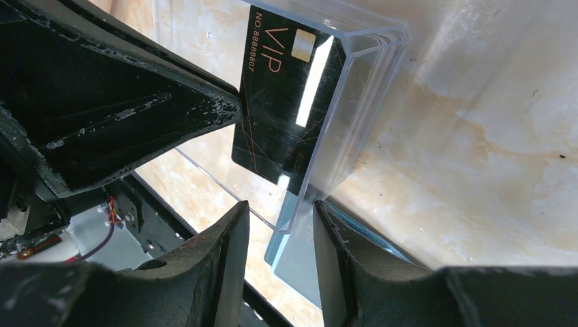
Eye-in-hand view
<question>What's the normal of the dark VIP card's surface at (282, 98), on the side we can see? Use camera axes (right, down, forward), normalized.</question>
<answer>(-0.52, 0.41, -0.75)</answer>
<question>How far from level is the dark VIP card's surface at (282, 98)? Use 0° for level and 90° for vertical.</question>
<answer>5 degrees</answer>
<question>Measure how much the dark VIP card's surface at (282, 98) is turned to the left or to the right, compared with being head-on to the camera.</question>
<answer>33 degrees left</answer>
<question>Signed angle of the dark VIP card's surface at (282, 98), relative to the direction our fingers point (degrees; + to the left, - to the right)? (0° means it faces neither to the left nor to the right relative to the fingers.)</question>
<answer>33</answer>
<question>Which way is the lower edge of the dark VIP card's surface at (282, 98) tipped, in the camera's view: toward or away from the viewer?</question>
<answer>away</answer>
